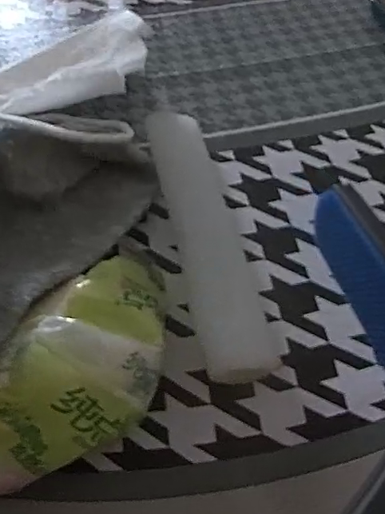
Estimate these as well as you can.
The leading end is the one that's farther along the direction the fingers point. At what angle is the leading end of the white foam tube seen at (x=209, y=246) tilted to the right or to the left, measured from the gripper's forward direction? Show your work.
Ends: upper (x=168, y=108); lower (x=247, y=382)
Axis, lower to upper (right, down, forward): (-0.22, -0.83, 0.50)
Fingers: (-0.15, -0.63, 0.76)
Result: left by 7 deg
